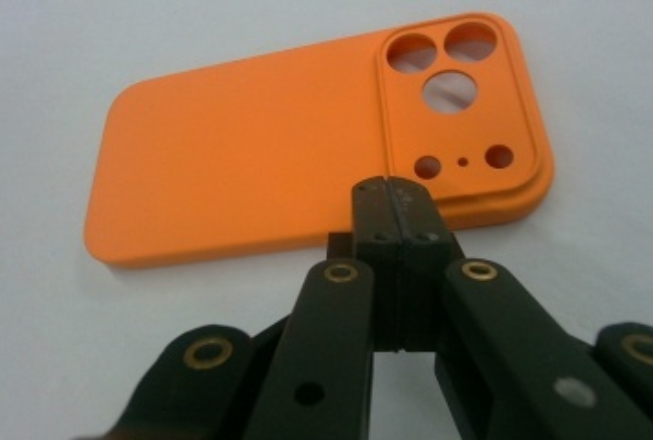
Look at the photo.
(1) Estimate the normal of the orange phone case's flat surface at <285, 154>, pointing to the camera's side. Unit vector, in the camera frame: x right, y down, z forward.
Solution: (-0.27, -0.34, -0.90)
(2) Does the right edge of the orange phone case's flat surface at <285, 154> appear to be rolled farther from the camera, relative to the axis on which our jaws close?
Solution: no
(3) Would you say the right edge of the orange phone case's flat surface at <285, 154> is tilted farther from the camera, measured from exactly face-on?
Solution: no
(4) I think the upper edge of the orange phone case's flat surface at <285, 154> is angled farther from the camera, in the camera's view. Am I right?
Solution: yes
